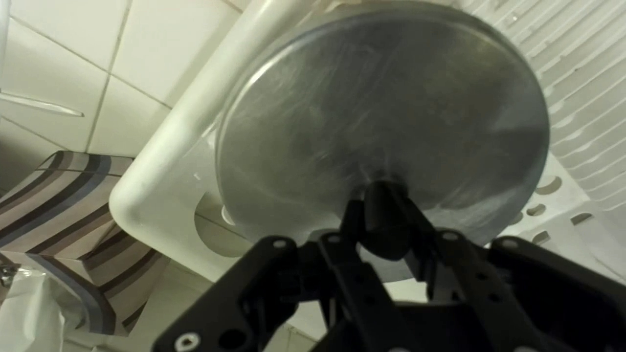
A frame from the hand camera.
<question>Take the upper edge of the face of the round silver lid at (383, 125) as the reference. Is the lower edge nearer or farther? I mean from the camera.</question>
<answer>farther</answer>
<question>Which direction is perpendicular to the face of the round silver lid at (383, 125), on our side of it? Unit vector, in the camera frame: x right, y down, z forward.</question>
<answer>[-0.05, 0.61, -0.79]</answer>
